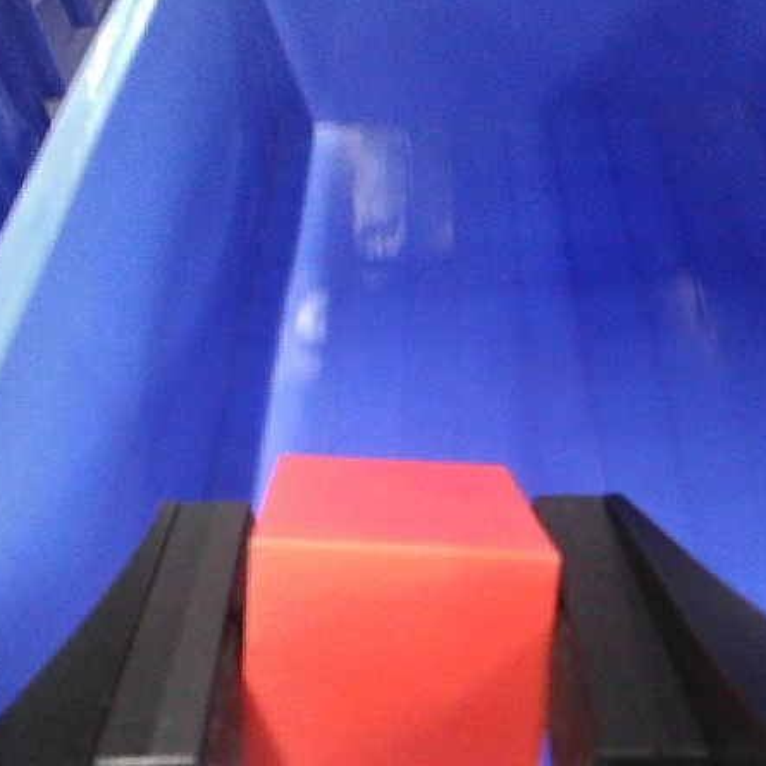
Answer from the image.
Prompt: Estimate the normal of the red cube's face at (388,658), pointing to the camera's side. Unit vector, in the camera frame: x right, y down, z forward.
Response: (0.04, 0.18, -0.98)

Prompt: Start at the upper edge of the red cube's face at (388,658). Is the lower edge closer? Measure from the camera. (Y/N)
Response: N

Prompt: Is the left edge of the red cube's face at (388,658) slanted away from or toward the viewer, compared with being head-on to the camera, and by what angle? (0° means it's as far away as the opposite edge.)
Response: Toward by 3 degrees

